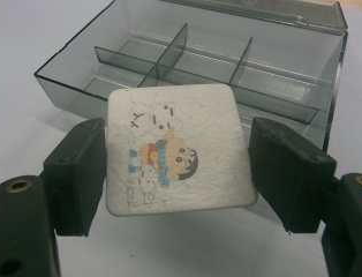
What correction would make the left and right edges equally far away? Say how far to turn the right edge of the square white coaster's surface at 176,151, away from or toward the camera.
turn it toward the camera by 4°
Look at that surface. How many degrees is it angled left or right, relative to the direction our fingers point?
0°
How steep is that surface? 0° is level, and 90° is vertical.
11°
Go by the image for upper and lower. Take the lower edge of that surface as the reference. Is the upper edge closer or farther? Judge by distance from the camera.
farther
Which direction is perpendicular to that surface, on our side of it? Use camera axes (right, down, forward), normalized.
[0.08, -0.41, -0.91]
